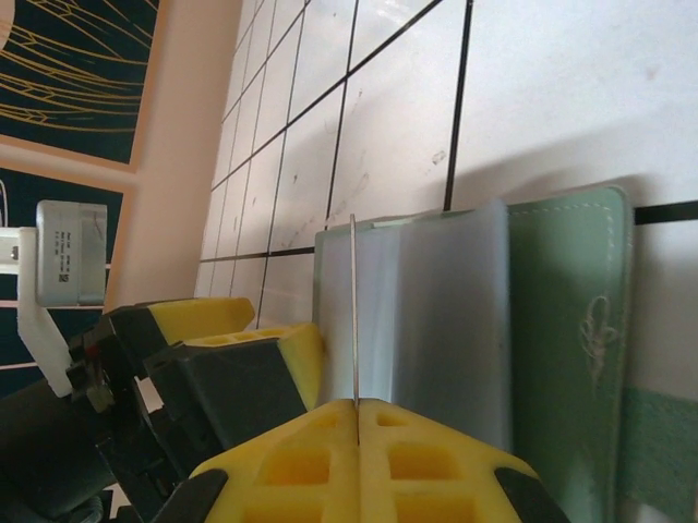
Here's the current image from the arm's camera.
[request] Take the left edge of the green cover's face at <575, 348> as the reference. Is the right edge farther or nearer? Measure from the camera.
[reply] nearer
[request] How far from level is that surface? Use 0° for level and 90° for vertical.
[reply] 0°
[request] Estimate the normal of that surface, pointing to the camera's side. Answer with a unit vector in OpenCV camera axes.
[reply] [-0.87, -0.15, -0.47]
